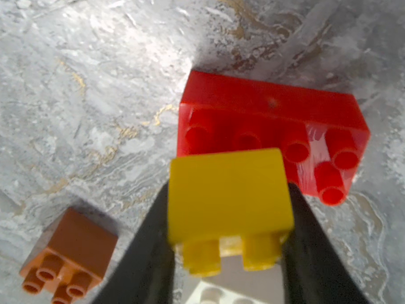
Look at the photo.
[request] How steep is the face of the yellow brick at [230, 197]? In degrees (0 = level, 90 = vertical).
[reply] 66 degrees
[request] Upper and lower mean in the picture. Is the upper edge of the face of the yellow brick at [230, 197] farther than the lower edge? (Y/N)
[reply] Y
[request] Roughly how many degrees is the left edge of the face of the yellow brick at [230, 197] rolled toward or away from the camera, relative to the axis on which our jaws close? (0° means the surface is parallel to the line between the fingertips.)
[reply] 6 degrees toward the camera
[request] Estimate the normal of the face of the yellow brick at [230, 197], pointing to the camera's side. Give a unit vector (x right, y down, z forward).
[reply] [0.02, -0.33, -0.95]
